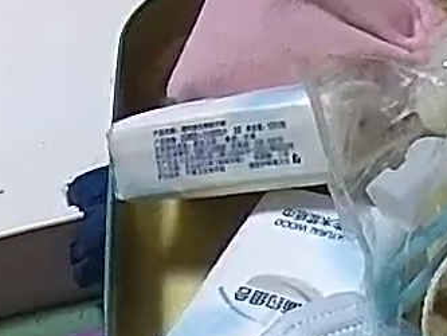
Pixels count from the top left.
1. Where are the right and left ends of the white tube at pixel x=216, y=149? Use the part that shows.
x=325, y=136 and x=108, y=165
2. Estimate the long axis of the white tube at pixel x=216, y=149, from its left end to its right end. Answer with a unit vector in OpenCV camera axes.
x=0.91, y=-0.10, z=-0.41
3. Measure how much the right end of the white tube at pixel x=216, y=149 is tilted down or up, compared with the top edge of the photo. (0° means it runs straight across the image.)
up by 8 degrees
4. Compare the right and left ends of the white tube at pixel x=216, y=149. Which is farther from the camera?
the left end
